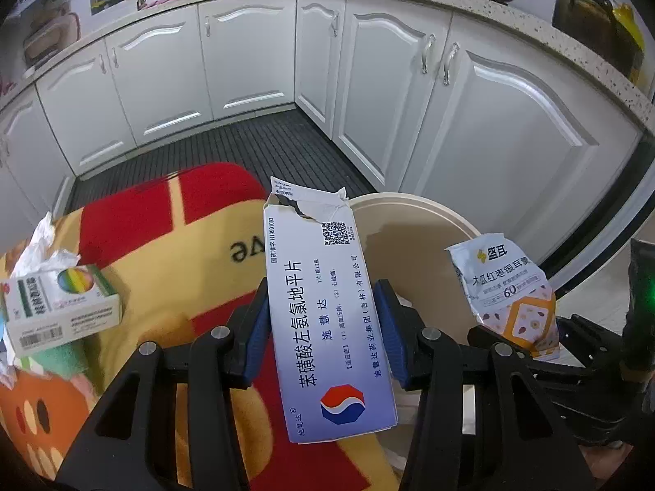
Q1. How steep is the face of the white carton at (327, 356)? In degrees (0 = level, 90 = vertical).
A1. 7°

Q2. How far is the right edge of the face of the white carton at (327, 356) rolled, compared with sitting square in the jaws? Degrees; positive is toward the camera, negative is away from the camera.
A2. -7

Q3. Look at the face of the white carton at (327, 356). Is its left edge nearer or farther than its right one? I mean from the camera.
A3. nearer

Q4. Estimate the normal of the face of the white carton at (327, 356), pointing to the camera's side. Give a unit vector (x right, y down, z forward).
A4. x=0.15, y=-0.45, z=-0.88

